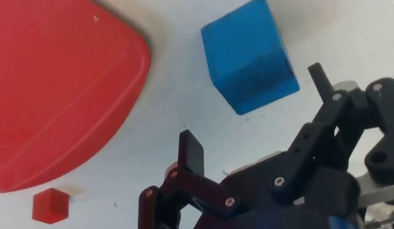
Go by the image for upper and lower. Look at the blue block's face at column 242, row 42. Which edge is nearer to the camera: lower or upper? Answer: Lower.
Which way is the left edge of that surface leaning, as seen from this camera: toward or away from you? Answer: Away.
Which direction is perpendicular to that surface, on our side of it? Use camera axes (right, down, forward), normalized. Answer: [-0.46, -0.44, -0.77]
